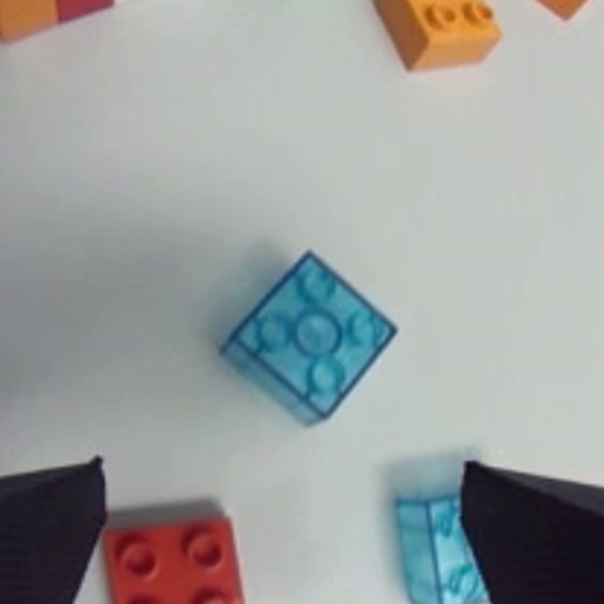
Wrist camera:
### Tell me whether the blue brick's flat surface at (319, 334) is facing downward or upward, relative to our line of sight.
Upward

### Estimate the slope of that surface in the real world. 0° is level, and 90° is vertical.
2 degrees

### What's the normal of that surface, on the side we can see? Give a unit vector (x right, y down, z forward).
[0.22, -0.26, -0.94]

